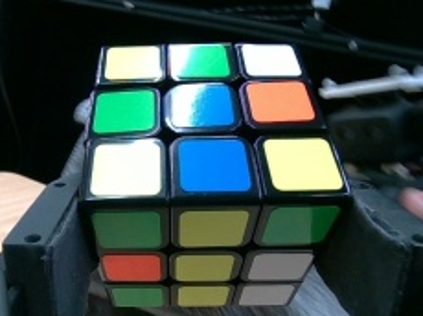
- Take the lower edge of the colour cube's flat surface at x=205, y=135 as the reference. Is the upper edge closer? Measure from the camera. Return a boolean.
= False
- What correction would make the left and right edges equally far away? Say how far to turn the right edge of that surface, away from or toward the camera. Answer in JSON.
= {"turn": "toward", "degrees": 3}
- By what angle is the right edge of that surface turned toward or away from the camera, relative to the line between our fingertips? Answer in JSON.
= {"direction": "toward", "degrees": 3}
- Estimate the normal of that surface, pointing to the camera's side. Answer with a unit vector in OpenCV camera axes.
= x=0.05, y=-0.61, z=-0.79
